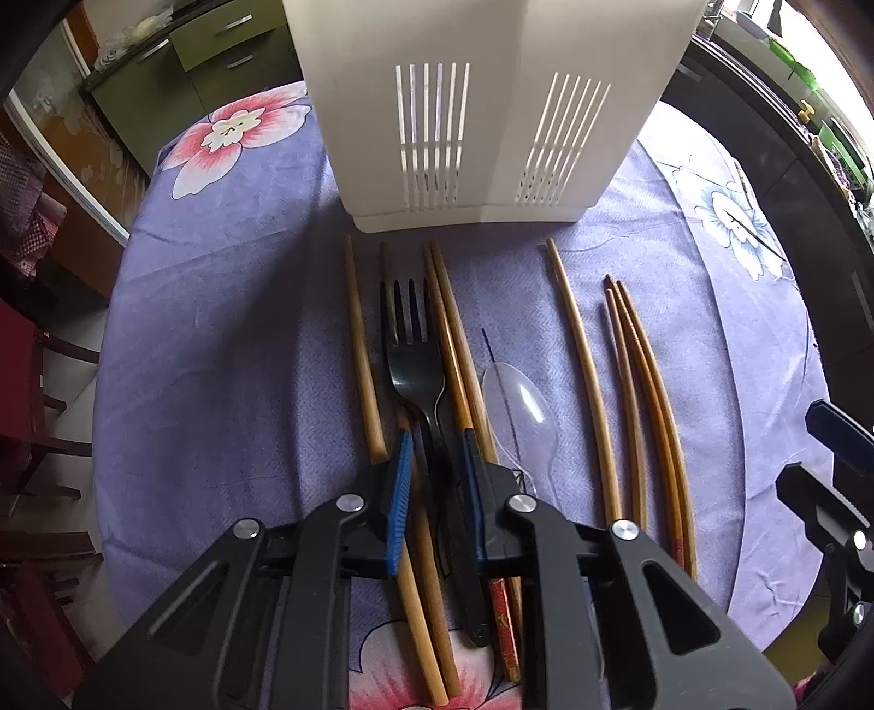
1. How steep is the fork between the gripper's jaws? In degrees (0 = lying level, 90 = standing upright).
1 degree
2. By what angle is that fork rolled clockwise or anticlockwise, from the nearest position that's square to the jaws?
16 degrees anticlockwise
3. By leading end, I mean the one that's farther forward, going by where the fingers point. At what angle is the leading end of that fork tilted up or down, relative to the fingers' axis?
59 degrees up
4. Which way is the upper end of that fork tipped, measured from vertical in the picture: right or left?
left
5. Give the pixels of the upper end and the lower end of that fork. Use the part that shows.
(393, 279) and (486, 645)
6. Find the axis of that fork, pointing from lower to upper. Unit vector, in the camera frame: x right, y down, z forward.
[-0.24, -0.93, 0.26]
